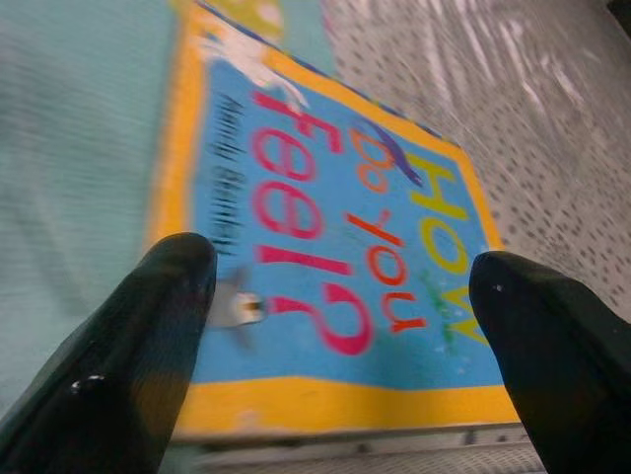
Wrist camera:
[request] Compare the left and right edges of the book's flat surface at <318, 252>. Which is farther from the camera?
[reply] the right edge
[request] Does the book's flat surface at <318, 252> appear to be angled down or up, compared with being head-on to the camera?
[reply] up
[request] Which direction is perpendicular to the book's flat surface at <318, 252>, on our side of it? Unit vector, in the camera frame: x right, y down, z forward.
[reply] x=0.54, y=-0.49, z=-0.68
